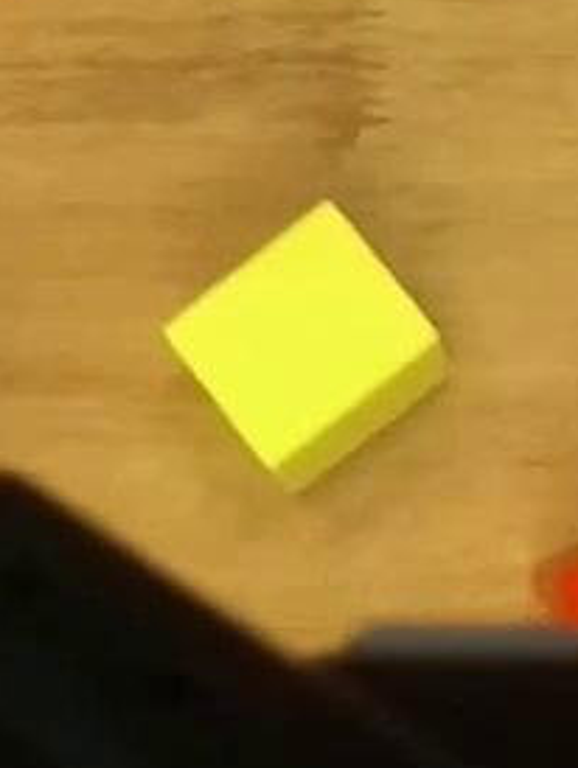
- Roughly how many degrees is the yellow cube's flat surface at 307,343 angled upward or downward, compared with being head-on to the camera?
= up by 5 deg
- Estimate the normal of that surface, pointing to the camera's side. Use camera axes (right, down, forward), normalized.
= [-0.02, -0.06, -1.00]
